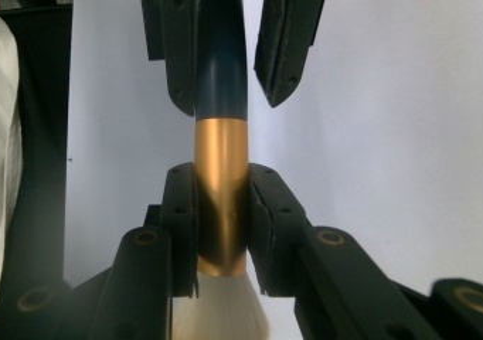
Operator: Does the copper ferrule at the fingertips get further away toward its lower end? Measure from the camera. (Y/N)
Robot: Y
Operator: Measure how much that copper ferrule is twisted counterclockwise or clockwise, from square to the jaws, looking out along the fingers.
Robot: 0°
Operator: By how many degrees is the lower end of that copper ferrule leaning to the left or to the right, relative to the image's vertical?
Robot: 0°
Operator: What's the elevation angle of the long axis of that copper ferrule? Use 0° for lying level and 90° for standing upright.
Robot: 11°
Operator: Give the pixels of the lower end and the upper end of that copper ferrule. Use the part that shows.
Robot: x=223, y=275 and x=224, y=118
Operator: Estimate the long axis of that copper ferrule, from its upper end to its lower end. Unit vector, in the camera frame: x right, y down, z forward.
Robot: [-0.01, 1.00, 0.10]
